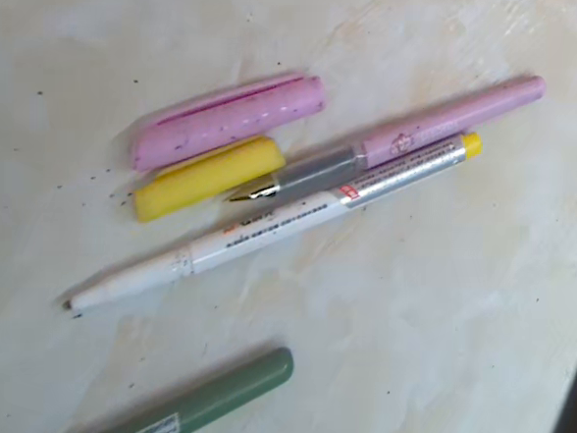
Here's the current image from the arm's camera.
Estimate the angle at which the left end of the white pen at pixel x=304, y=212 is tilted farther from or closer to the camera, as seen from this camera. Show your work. Ends: left x=65, y=309; right x=480, y=140
Axis, right to left (right, down, forward): x=-0.95, y=0.29, z=-0.10
Result: Closer to the camera by 7 degrees
